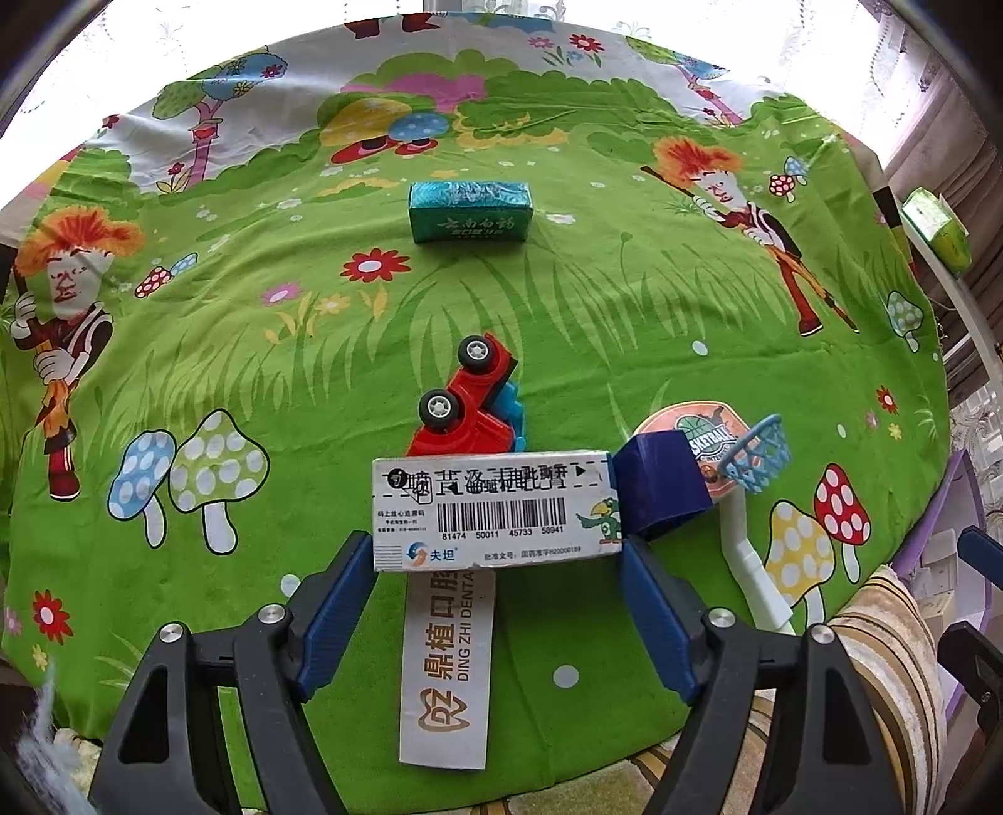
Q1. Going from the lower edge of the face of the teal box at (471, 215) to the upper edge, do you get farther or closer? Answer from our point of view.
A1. closer

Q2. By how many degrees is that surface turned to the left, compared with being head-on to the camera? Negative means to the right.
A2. -1

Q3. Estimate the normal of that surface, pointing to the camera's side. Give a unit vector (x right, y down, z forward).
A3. (0.05, 0.93, -0.37)

